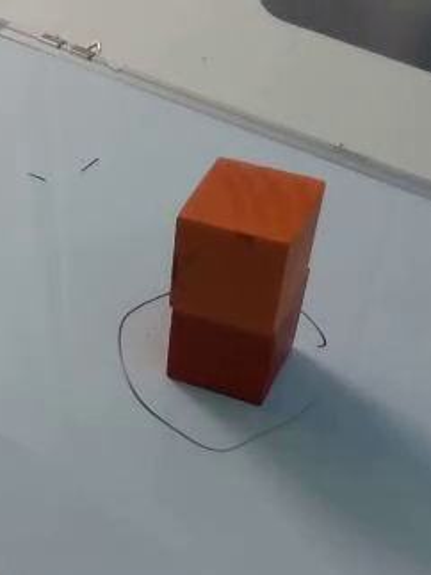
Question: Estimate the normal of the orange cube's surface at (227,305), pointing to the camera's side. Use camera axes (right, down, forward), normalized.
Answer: [-0.28, 0.61, -0.74]

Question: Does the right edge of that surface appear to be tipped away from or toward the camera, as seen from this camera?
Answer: toward

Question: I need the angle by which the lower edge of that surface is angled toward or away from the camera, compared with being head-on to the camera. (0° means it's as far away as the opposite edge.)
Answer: away by 40°

